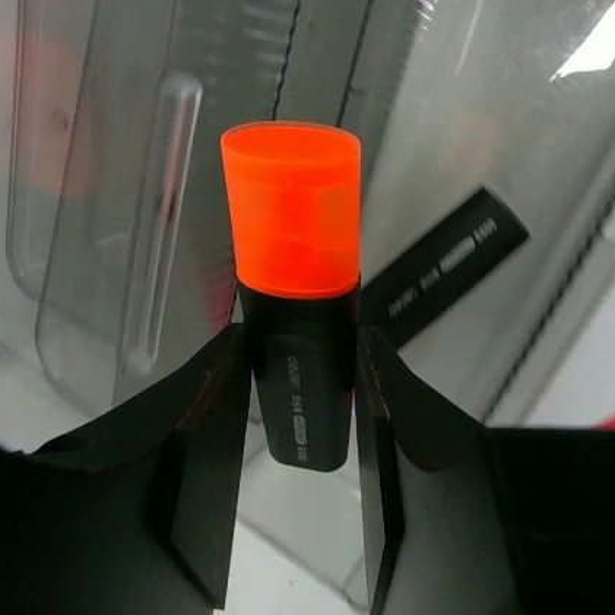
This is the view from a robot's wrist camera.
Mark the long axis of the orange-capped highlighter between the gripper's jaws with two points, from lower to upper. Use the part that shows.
(307, 472) and (294, 121)
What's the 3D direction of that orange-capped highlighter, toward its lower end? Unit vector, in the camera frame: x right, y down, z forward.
x=0.02, y=0.79, z=0.61
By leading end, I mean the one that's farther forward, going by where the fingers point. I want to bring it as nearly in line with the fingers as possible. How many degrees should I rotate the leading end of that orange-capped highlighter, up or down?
turn it down by 74 deg
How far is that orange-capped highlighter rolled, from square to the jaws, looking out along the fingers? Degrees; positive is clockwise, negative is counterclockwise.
0
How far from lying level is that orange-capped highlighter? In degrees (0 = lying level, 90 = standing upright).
18 deg
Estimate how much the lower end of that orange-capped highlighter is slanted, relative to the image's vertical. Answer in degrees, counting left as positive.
-2
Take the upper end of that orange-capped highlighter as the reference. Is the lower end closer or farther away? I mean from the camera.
farther away
